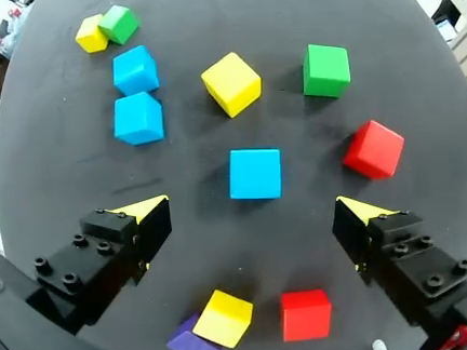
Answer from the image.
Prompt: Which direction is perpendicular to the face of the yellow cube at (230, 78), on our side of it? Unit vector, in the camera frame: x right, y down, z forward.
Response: (-0.12, -0.09, -0.99)

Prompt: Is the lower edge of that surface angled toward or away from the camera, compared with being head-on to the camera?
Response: Toward the camera

